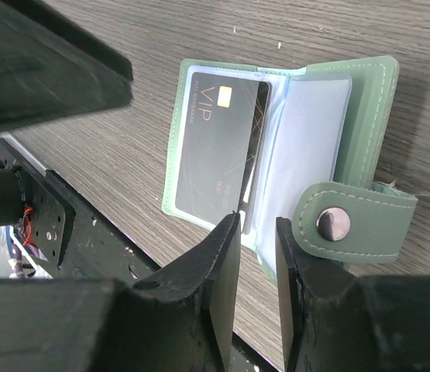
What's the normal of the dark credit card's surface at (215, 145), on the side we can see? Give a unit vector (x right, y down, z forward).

x=-0.66, y=0.09, z=-0.75

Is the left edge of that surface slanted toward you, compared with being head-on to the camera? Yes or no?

no

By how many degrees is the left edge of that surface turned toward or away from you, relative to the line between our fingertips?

33 degrees away

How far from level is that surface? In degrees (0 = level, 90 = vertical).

2 degrees

